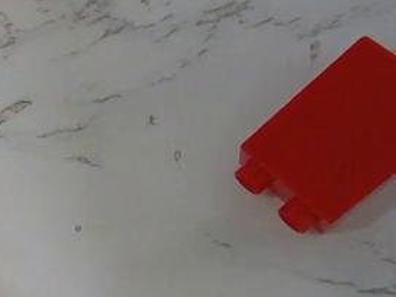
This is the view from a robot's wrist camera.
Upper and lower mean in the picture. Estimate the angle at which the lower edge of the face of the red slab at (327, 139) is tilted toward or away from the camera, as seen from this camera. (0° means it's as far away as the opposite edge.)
19 degrees toward.
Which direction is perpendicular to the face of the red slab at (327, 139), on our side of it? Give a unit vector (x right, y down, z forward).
x=-0.05, y=-0.32, z=-0.95
